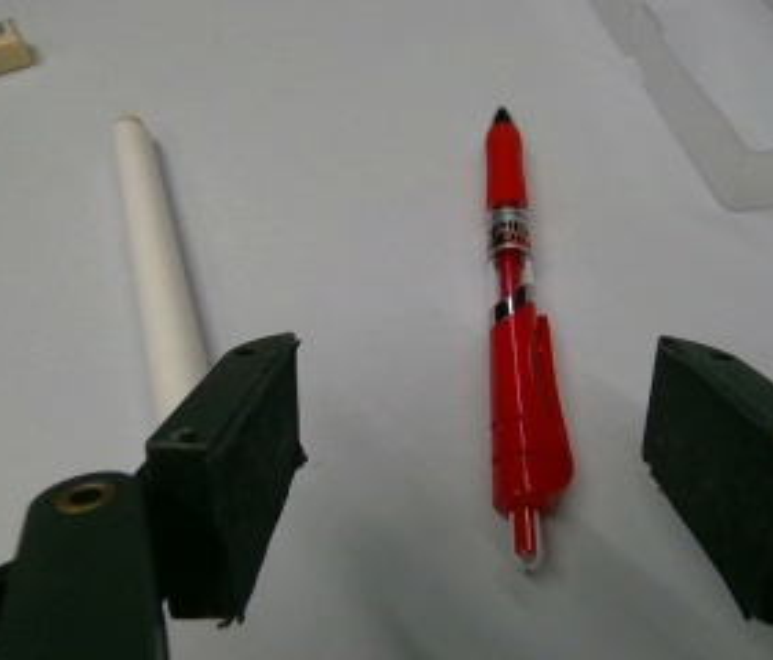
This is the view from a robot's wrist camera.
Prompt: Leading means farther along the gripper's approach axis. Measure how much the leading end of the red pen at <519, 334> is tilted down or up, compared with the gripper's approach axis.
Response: up by 33°

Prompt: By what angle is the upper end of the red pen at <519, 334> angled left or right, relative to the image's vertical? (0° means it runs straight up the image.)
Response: left by 5°

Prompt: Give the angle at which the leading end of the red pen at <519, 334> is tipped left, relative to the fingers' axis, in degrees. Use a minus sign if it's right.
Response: -3

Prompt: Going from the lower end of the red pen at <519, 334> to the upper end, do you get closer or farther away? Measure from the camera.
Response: farther away

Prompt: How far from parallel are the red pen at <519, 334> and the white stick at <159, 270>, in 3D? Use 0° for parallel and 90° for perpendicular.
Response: 25°

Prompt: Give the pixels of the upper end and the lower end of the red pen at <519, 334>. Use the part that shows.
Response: <498, 108> and <539, 565>

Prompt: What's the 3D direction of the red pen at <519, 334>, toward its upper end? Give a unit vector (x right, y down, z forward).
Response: x=0.07, y=-0.78, z=0.63

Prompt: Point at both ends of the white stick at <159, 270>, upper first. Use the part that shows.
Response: <128, 116> and <188, 413>

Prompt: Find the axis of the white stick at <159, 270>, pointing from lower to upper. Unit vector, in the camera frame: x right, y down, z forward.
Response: x=-0.36, y=-0.72, z=0.60

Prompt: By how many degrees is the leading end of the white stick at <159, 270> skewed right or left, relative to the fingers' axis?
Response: left by 26°

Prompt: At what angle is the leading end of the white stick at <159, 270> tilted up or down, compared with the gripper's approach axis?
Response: up by 33°

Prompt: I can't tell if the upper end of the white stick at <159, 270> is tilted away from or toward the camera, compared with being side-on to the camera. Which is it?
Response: away from the camera

